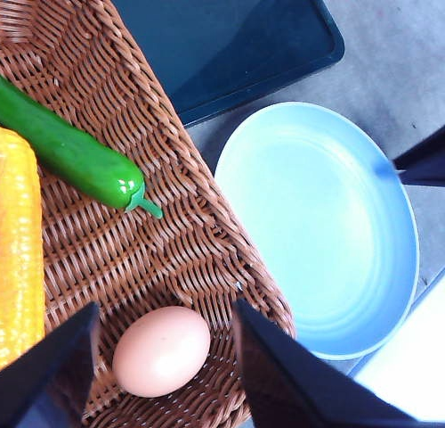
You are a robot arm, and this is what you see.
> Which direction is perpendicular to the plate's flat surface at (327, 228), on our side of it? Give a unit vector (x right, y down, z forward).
(0.47, -0.23, -0.85)
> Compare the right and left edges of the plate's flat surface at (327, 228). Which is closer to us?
the left edge
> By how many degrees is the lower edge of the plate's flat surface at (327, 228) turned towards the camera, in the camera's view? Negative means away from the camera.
15
